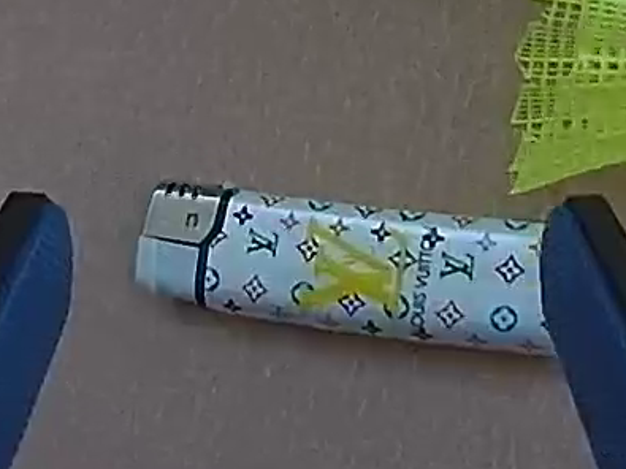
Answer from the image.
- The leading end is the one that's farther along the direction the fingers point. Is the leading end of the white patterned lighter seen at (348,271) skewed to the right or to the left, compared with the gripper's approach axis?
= to the left
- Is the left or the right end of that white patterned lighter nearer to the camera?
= the right end
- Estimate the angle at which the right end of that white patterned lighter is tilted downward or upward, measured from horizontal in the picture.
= downward by 8°
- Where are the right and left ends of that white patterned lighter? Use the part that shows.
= (557,295) and (139,237)
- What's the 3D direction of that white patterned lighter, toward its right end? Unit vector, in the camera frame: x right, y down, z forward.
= (0.94, 0.13, -0.33)
